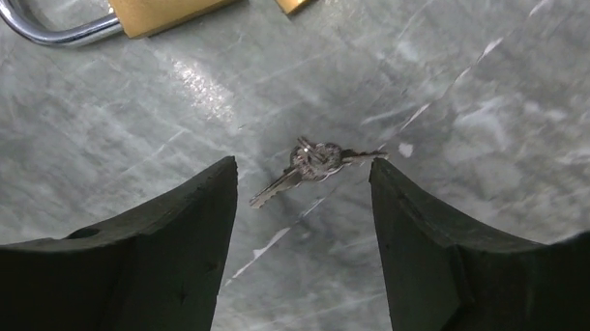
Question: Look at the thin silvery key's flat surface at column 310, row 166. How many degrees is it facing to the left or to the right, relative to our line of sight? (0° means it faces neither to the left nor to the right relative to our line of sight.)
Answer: 4 deg left

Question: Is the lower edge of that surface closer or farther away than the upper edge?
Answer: Farther away

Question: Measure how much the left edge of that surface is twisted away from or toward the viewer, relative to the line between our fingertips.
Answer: 2 deg away

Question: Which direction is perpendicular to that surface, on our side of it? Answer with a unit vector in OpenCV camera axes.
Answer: [-0.11, 0.28, -0.96]

